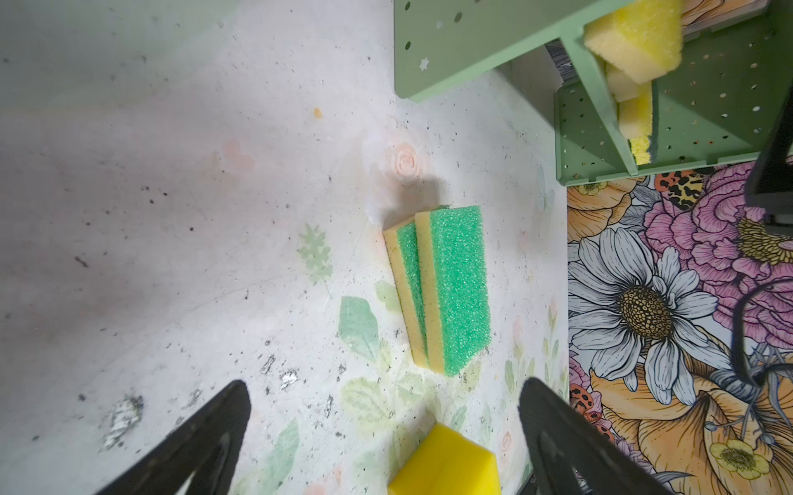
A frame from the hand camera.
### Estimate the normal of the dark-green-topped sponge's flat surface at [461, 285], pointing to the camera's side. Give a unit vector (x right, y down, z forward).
[0.72, -0.01, -0.69]

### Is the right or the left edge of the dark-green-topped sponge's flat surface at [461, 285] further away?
the right edge

